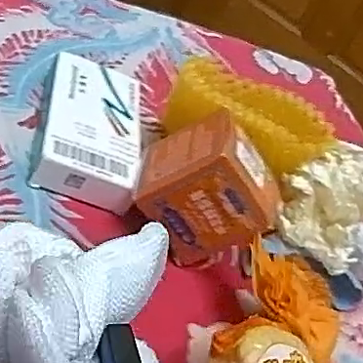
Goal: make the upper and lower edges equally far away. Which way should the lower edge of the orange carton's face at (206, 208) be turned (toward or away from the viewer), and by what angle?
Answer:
turn it toward the viewer by 36 degrees
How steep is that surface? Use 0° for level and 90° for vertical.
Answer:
85 degrees
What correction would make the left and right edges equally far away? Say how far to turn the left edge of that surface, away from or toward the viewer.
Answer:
turn it toward the viewer by 4 degrees
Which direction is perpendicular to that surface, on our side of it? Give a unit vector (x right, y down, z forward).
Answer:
[-0.09, 0.55, -0.83]
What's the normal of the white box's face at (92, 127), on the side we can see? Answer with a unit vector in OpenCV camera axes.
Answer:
[0.50, -0.63, -0.59]
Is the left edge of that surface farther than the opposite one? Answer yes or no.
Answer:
no
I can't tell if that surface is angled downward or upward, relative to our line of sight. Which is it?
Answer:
upward
